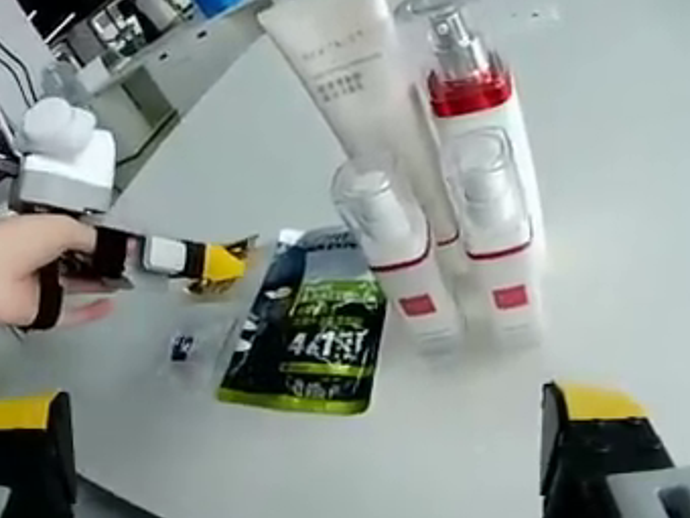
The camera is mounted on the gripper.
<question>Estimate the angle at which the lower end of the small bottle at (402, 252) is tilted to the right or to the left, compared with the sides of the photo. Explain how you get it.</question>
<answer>Ends: lower (446, 347); upper (355, 157)
Result: 26 degrees right</answer>
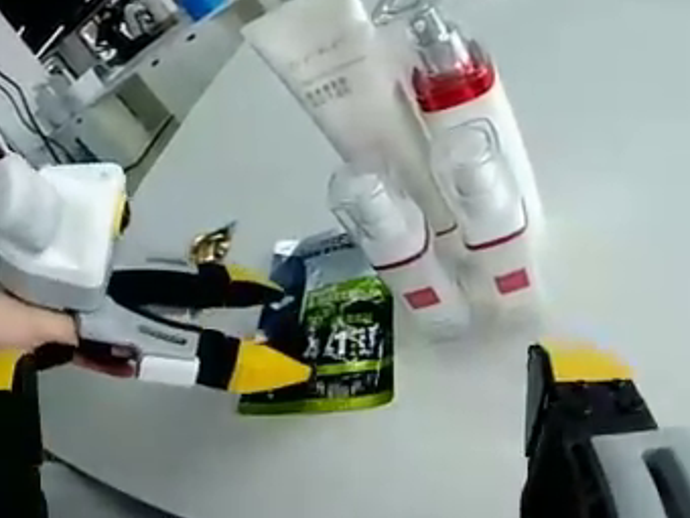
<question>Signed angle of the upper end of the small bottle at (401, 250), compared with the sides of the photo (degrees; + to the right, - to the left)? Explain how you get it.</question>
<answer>Ends: upper (341, 168); lower (458, 334)
Result: -35</answer>
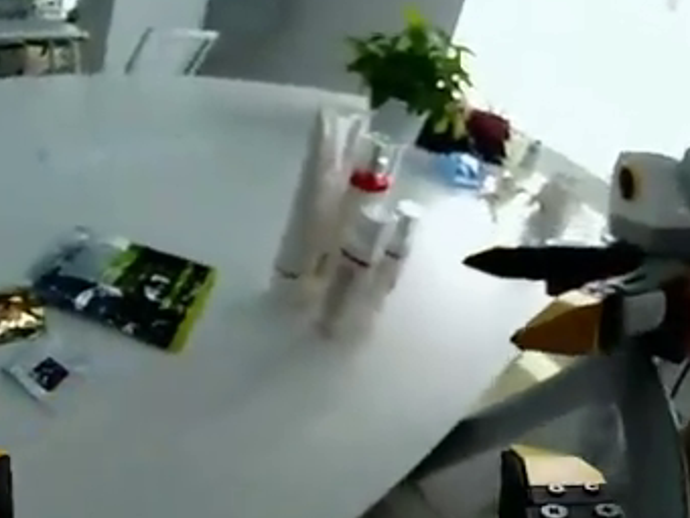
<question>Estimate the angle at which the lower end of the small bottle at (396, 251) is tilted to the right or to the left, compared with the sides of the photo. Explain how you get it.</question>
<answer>Ends: lower (378, 301); upper (412, 201)
Result: 19 degrees left</answer>
